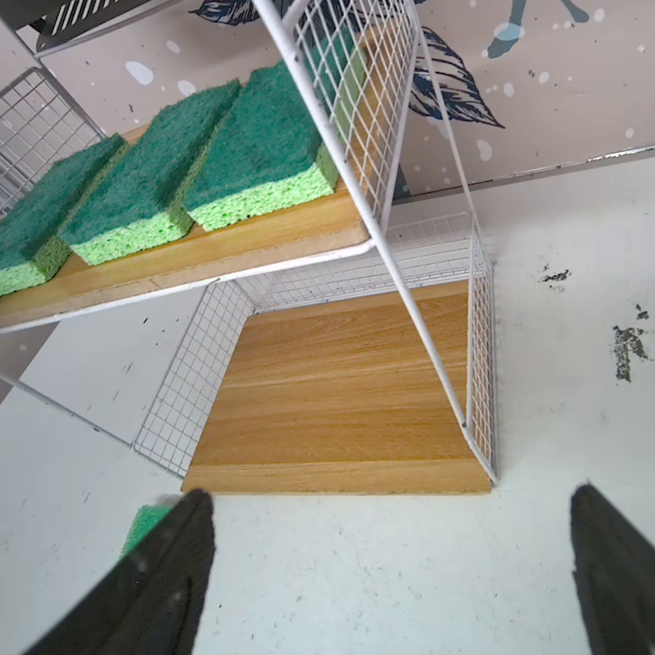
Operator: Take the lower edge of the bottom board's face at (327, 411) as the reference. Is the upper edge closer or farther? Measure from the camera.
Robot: Farther
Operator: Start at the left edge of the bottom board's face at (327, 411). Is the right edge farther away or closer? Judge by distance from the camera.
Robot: Closer
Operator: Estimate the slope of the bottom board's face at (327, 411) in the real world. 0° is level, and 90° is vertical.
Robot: 1°
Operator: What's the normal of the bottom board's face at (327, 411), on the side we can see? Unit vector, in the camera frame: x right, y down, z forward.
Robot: (-0.45, -0.57, -0.68)
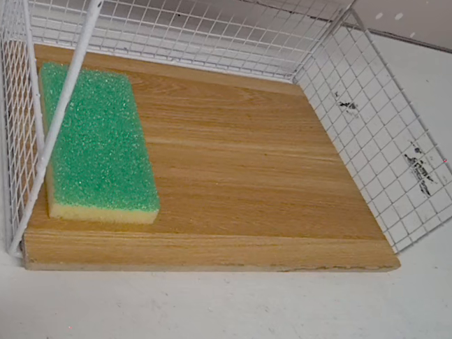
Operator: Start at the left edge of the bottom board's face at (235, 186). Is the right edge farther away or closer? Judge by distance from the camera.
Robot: Farther away
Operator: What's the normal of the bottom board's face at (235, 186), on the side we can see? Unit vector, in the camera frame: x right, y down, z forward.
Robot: (0.49, -0.63, -0.60)
